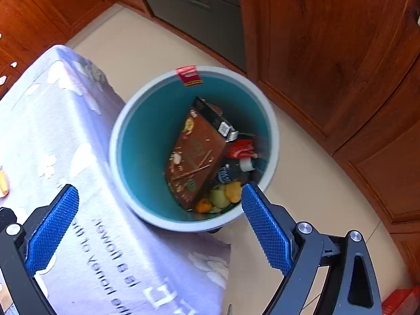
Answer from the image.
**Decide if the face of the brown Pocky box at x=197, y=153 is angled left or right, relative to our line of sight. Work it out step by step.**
Normal (right, down, forward): x=-0.72, y=0.09, z=-0.69
Result: Left.

